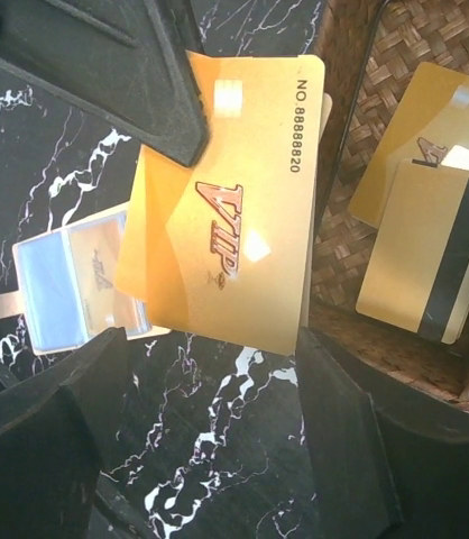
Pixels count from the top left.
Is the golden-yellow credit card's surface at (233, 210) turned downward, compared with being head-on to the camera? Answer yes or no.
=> Yes
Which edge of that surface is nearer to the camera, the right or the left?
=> Right
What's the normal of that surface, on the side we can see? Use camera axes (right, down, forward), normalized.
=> (-0.33, 0.31, -0.89)
